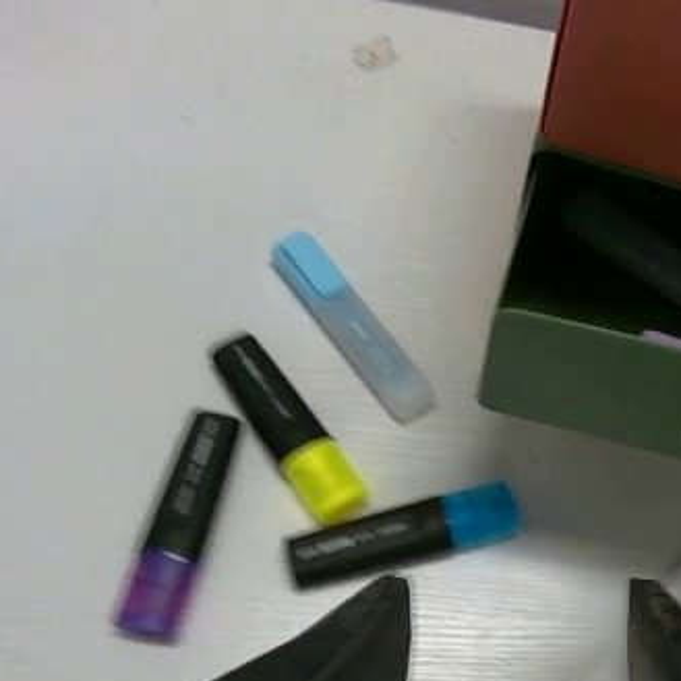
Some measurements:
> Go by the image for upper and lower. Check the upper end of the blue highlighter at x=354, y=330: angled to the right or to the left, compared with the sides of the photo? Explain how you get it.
Ends: upper x=284, y=237; lower x=421, y=416
Result: left
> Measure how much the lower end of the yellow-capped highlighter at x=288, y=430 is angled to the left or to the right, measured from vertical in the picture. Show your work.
Ends: lower x=346, y=515; upper x=227, y=340
Result: right by 34°
